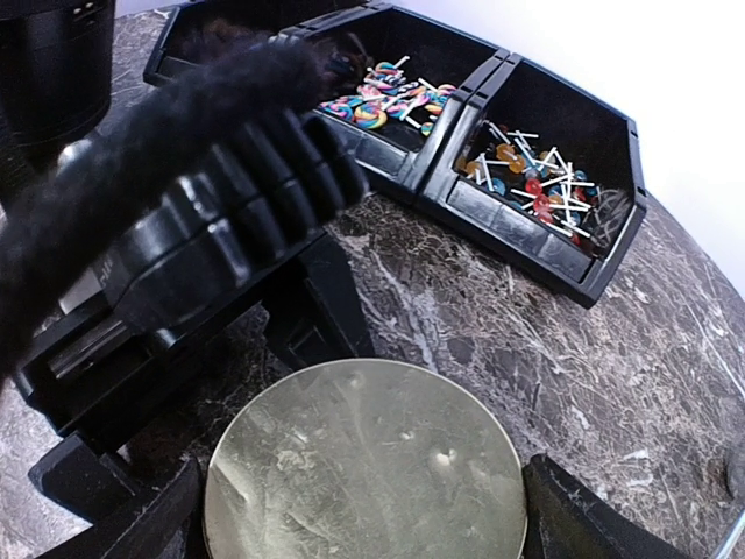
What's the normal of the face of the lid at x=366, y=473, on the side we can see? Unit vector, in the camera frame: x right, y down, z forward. x=0.06, y=-0.58, z=-0.81
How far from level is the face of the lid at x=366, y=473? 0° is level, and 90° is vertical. 8 degrees.
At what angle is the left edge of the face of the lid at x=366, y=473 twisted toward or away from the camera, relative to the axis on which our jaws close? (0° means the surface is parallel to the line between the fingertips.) Toward by 3 degrees.
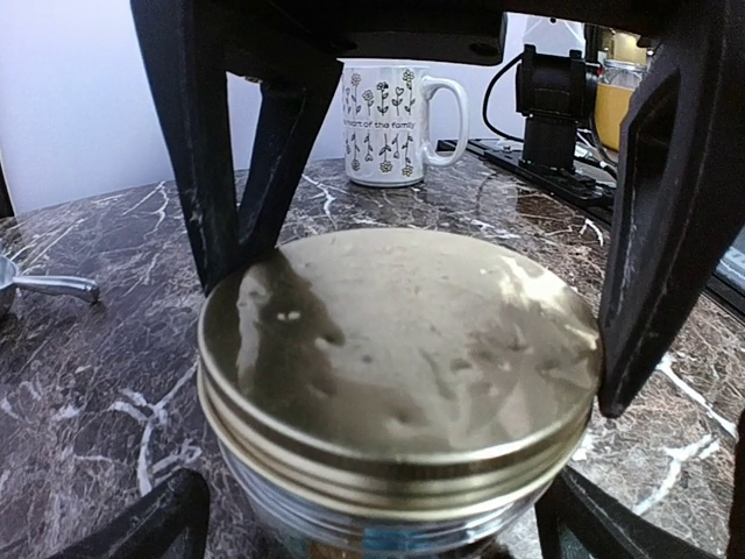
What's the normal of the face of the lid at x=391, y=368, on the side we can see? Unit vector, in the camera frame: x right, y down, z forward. x=0.03, y=-0.88, z=-0.47
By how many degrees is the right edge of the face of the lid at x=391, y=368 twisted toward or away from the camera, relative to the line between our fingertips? Away by 2 degrees.
